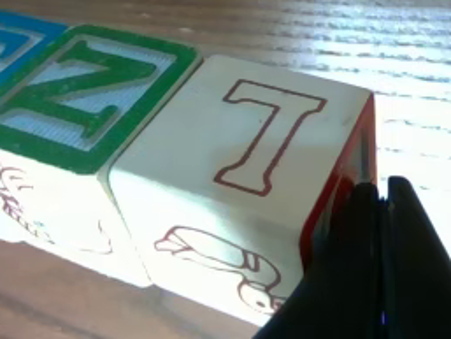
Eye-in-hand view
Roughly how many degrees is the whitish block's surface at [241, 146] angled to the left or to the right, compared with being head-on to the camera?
Left by 10 degrees.

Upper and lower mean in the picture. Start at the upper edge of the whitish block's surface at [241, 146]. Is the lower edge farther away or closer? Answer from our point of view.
Closer.

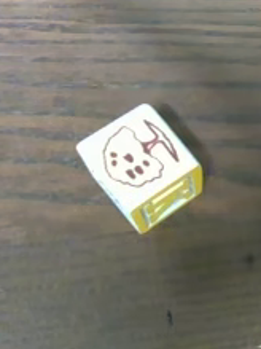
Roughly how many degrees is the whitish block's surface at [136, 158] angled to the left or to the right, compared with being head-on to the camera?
Left by 8 degrees.

